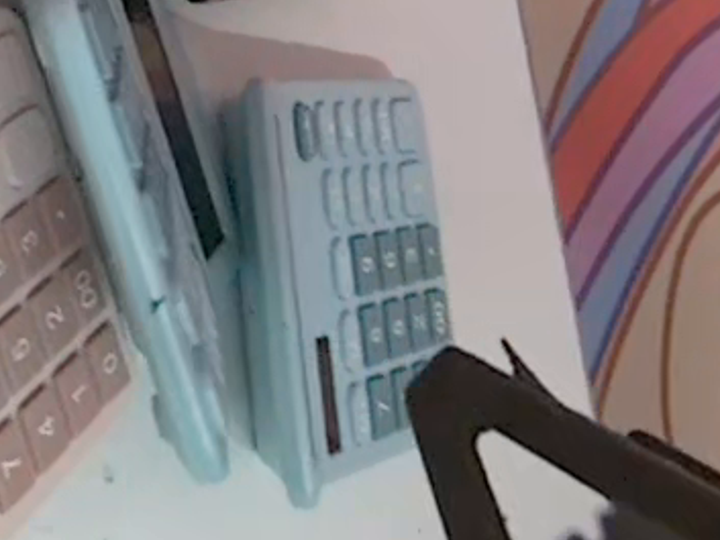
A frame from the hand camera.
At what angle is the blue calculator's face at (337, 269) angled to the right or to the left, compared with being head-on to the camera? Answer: To the right by 61°.
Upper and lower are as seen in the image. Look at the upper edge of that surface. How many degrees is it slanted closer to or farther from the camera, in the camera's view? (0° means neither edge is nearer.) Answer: Farther from the camera by 3°.
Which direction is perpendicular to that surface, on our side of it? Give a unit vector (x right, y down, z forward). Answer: x=0.88, y=-0.03, z=-0.47
